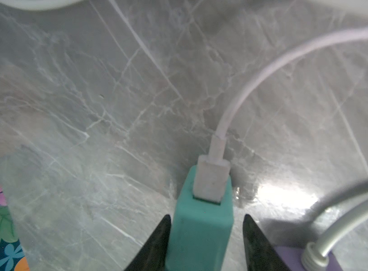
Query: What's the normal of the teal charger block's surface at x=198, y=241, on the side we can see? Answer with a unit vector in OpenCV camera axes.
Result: (-0.22, 0.12, -0.97)
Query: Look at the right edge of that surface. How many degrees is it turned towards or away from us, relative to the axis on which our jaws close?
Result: 3 deg towards
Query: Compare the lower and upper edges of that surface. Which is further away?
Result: Lower
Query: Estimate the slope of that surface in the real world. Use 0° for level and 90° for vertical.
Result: 11 deg
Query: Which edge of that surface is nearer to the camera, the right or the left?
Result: Right
